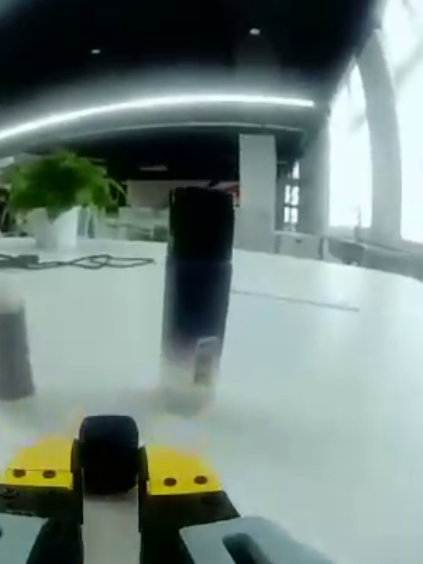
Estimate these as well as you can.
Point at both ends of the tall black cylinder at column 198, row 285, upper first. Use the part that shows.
column 202, row 187 and column 188, row 384

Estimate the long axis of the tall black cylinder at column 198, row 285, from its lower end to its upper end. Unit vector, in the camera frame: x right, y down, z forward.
x=0.09, y=-0.98, z=-0.20

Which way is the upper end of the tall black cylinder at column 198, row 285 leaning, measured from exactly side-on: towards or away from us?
Towards.

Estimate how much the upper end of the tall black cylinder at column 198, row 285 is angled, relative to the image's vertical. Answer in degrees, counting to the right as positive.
4

